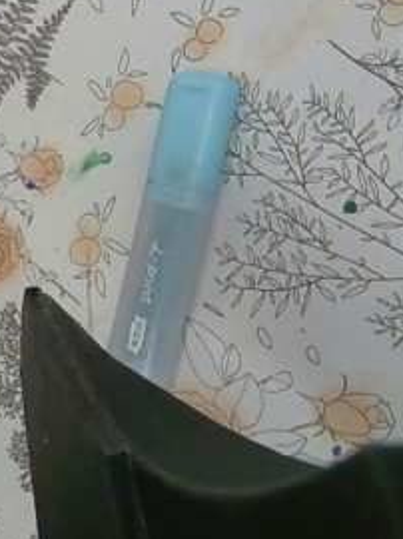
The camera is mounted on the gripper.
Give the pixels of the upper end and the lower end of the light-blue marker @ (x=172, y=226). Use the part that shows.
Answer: (x=206, y=70) and (x=137, y=379)
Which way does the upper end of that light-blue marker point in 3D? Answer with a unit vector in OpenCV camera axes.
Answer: (0.22, -0.97, -0.09)
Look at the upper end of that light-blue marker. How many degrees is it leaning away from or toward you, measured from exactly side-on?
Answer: Toward by 3 deg
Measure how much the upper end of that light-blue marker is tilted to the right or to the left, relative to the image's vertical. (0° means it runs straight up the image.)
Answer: Right by 13 deg
